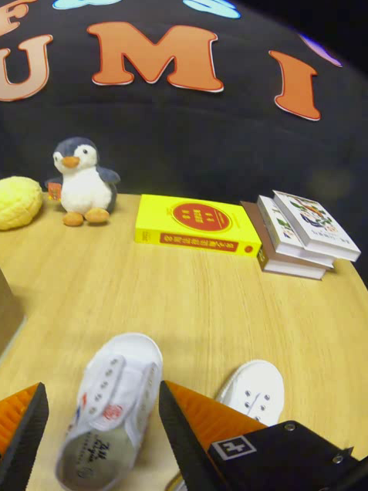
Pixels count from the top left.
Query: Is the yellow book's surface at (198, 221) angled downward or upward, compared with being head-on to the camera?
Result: upward
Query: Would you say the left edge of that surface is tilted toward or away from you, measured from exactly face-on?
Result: toward me
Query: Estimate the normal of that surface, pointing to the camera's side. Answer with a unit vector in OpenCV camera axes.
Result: (0.18, -0.79, -0.59)
